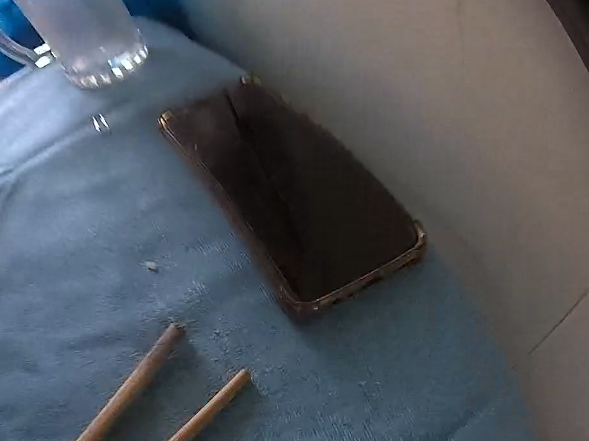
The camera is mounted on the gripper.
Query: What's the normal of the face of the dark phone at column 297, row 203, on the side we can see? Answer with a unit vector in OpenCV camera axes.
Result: [-0.04, -0.62, -0.78]
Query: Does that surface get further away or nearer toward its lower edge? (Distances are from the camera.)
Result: Nearer
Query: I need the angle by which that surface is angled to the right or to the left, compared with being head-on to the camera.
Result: 3° left
